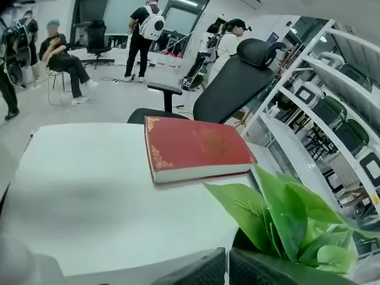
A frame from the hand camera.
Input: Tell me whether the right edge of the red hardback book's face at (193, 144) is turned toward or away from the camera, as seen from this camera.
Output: away
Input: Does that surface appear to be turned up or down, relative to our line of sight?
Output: up
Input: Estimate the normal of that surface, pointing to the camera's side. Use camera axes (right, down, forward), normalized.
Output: (0.26, -0.75, -0.61)
